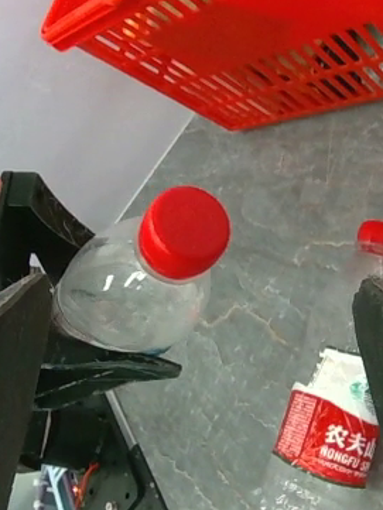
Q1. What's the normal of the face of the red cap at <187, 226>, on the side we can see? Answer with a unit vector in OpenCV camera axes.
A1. (0.22, -0.33, -0.92)

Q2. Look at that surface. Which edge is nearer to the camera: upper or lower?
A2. lower

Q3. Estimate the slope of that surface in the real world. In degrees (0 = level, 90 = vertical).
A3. 58°

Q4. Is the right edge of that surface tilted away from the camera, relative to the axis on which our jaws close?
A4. yes

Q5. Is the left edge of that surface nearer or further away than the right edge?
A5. nearer

